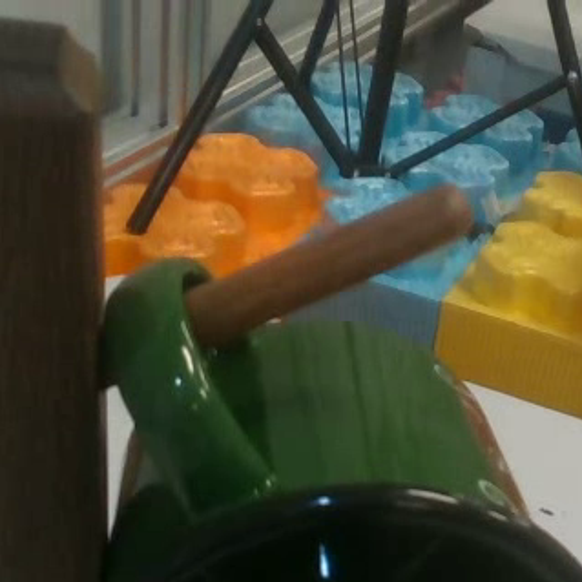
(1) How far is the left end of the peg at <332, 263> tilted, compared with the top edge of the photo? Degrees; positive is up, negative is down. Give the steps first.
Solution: Ends: left <194, 326>; right <468, 200>
Result: -25
